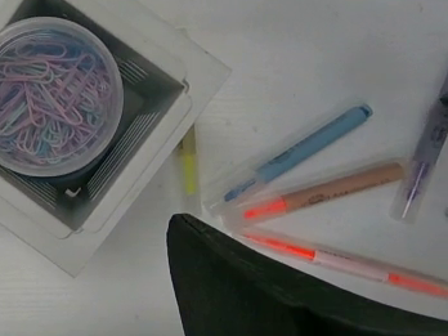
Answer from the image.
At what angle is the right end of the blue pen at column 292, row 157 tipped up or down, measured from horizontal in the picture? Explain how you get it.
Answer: Ends: right column 369, row 108; left column 224, row 200
Result: 32° up.
